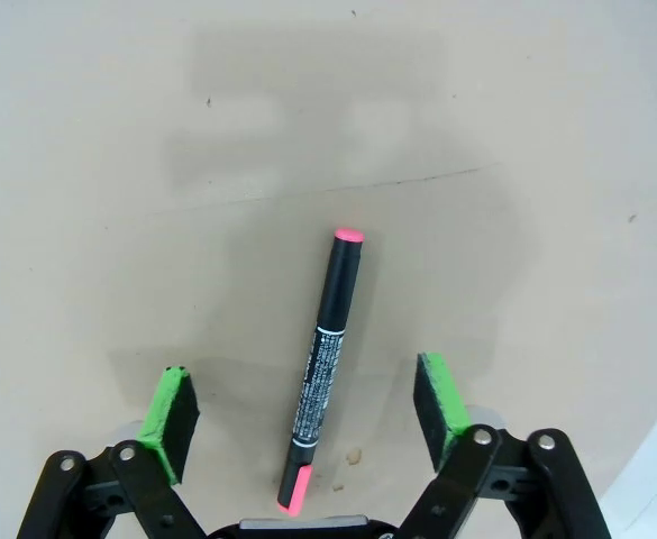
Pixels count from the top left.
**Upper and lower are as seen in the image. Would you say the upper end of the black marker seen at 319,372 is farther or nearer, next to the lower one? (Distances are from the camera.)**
Nearer.

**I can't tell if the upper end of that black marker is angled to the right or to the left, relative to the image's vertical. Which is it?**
Right.

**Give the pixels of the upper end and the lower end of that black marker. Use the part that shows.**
350,229 and 285,514

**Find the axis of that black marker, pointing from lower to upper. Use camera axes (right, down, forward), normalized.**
[0.18, -0.93, -0.32]

